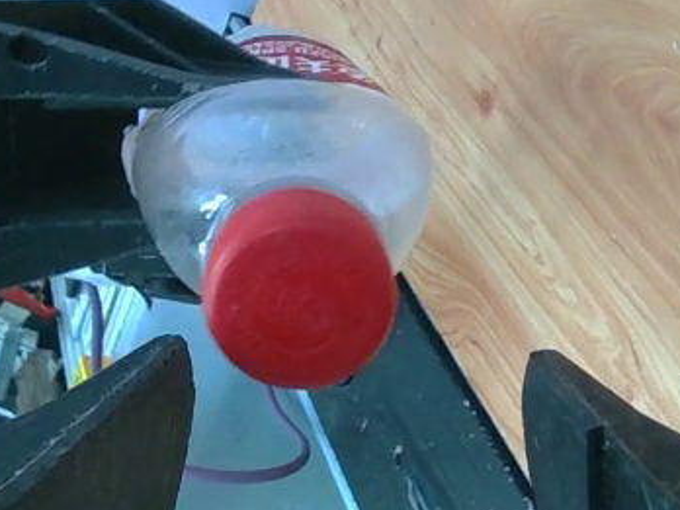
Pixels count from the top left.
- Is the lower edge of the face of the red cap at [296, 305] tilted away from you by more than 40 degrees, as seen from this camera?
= no
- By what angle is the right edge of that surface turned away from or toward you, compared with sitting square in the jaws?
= 7 degrees away from me
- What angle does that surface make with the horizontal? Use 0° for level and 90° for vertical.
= 66 degrees
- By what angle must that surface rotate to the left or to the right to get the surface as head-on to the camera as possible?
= turn it 1 degree to the left
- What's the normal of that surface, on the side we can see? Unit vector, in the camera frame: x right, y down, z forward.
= [0.06, 0.24, -0.97]
